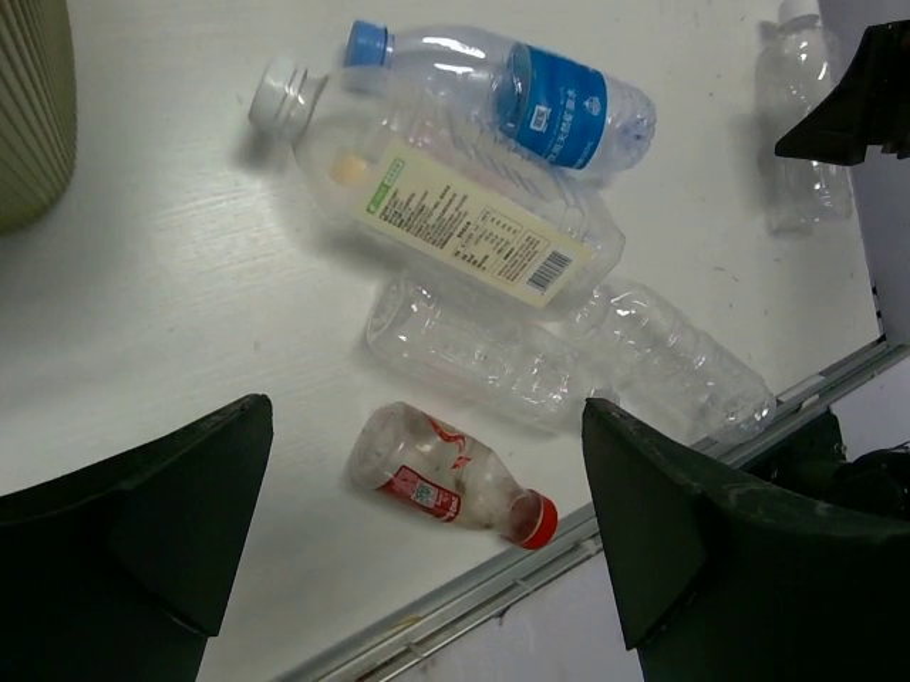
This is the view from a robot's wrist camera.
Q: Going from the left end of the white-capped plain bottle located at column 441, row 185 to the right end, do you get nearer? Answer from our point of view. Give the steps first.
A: Ends: right column 605, row 282; left column 262, row 80
Axis, left to right (right, down, forward): [0.85, 0.42, 0.33]
Result: No.
